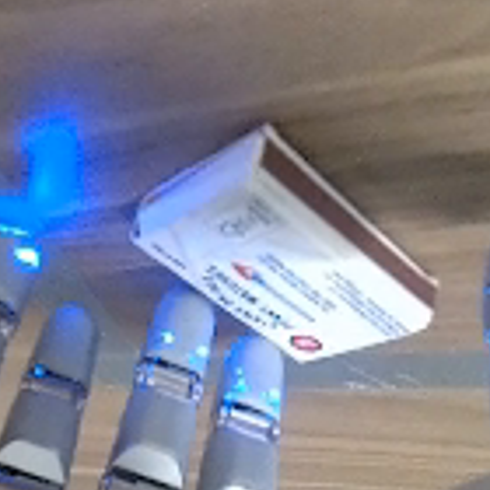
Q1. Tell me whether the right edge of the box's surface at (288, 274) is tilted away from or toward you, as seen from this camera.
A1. Toward

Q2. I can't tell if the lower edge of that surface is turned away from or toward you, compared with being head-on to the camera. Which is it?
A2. Away

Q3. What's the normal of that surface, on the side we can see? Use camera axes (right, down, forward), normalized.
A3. [-0.12, 0.77, -0.63]

